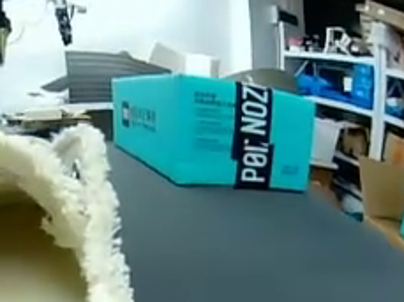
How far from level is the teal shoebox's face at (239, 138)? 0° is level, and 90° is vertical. 88°
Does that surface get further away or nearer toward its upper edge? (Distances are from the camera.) nearer
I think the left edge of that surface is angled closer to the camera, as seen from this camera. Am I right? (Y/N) Y
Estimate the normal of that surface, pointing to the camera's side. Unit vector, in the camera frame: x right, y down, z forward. [0.44, 0.19, -0.88]
